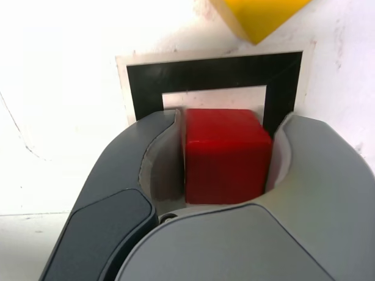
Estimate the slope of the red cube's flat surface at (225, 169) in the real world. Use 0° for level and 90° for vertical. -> 5 degrees
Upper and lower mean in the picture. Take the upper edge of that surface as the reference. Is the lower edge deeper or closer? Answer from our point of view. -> deeper
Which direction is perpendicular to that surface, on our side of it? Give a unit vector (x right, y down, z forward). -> (-0.01, 0.44, -0.90)
